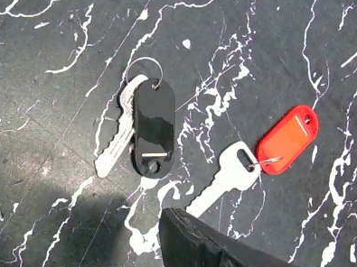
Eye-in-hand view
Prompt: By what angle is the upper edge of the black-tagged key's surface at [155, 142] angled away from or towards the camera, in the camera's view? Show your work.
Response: Normal (right, down, forward): (0.54, 0.06, -0.84)
Result: 5° towards the camera

